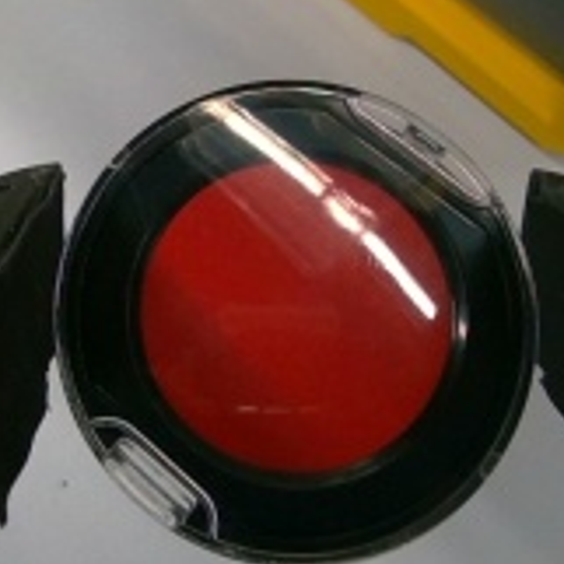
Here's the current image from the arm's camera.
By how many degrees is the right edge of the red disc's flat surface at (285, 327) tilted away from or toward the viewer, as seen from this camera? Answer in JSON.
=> {"direction": "away", "degrees": 3}
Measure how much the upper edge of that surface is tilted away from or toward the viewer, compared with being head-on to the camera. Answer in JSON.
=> {"direction": "away", "degrees": 5}
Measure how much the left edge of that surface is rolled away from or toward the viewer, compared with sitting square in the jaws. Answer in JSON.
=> {"direction": "away", "degrees": 2}
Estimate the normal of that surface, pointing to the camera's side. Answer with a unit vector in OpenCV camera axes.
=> [0.05, -0.15, -0.99]
